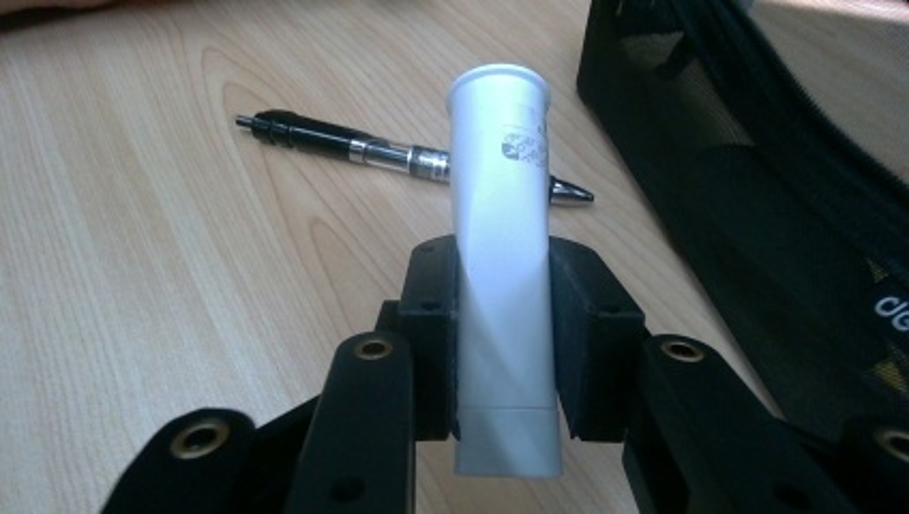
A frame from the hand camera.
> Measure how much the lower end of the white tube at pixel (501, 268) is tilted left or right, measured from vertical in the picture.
Right by 3°
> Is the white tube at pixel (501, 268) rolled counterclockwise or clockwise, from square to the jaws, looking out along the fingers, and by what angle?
Counterclockwise by 1°
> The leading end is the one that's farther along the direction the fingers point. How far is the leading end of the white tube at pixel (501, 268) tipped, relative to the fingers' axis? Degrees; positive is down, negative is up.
-55
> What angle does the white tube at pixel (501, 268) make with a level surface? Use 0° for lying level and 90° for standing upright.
13°
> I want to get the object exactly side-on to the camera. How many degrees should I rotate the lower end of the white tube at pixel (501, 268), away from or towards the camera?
Turn it away from the camera by 18°
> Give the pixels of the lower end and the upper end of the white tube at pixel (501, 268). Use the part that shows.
(511, 476) and (491, 65)
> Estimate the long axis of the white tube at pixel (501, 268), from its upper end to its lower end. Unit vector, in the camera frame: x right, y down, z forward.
(0.02, 0.96, -0.29)
